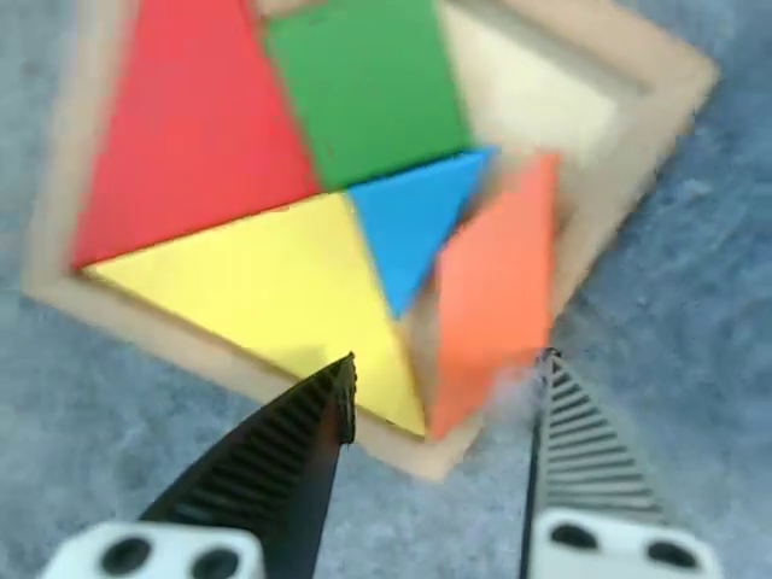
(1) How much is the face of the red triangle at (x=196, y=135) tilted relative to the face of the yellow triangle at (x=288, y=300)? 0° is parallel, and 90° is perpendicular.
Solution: 2°
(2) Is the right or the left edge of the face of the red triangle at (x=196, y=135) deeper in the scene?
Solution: left
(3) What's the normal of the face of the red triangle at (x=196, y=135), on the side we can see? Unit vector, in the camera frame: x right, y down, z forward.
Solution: [-0.11, 0.36, -0.93]
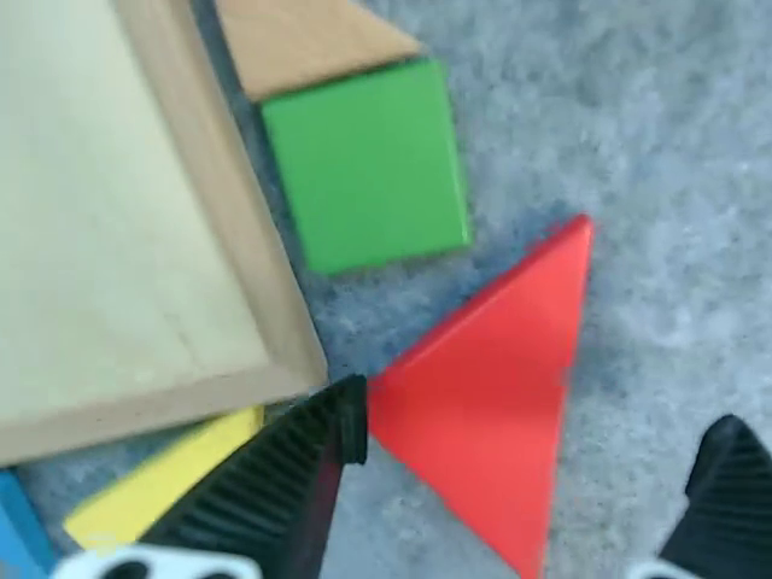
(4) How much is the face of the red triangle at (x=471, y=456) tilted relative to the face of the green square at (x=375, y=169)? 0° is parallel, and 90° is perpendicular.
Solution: 9°
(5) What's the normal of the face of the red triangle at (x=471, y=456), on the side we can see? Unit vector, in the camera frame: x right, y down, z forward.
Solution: [-0.04, 0.44, -0.90]
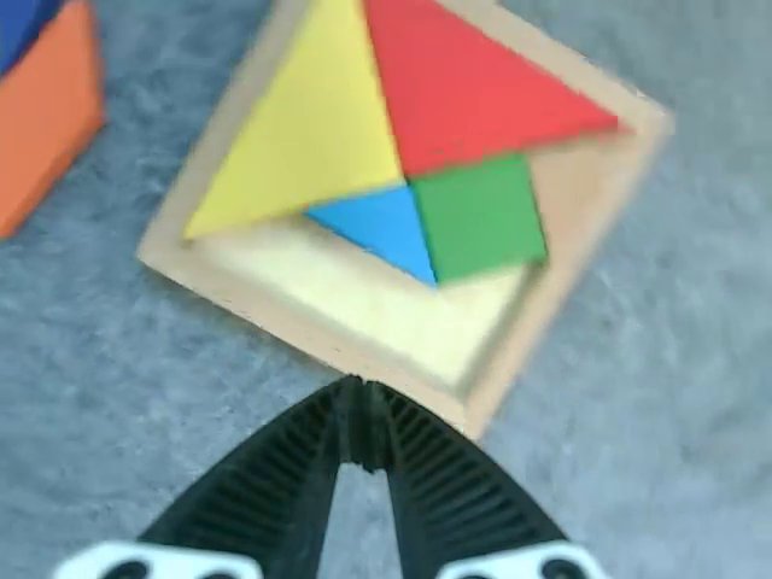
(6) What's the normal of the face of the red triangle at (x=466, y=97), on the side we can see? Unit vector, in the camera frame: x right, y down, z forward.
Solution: [0.04, 0.04, -1.00]
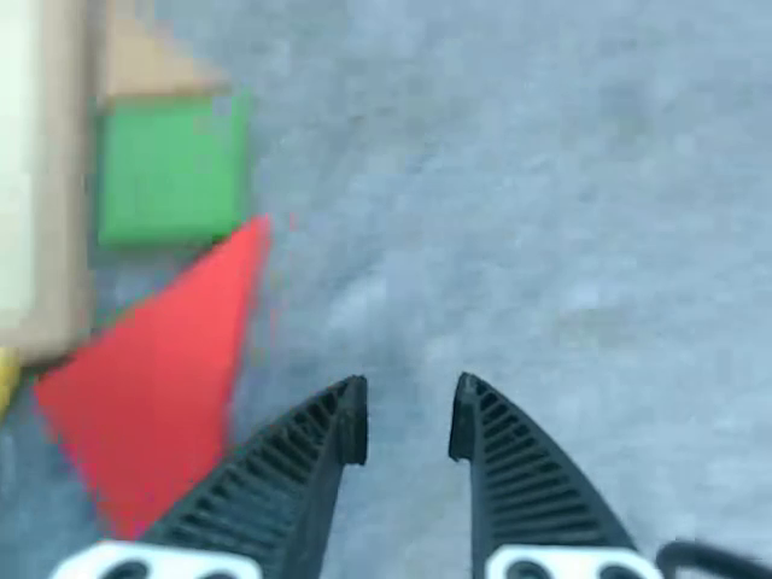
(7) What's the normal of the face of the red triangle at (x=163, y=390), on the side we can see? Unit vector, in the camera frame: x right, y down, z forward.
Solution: [-0.04, -0.17, -0.98]
